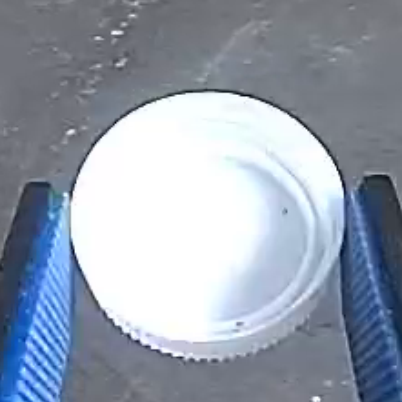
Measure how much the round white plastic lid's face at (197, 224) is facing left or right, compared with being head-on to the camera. left by 3 deg
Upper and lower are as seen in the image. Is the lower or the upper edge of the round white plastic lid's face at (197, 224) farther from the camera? the upper edge
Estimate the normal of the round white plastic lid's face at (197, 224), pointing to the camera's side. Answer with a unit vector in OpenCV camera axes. [-0.04, -0.29, -0.96]
